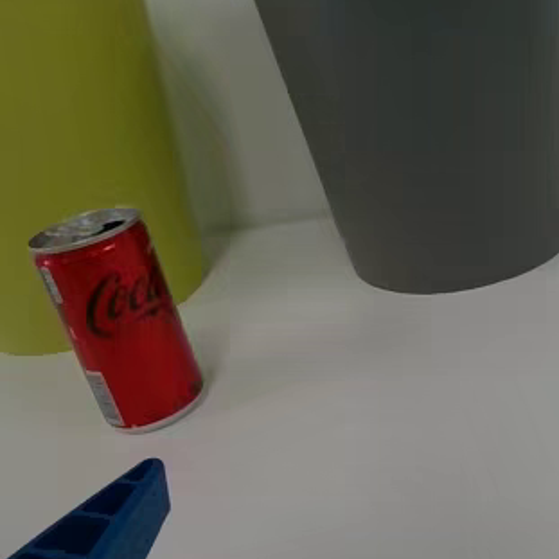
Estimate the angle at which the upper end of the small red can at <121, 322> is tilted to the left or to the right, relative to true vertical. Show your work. Ends: upper <77, 216>; lower <164, 425>
Axis, lower to upper (right, down, forward): x=-0.27, y=-0.89, z=-0.37
Up: x=-0.26, y=-0.89, z=-0.38
Result: 0 degrees
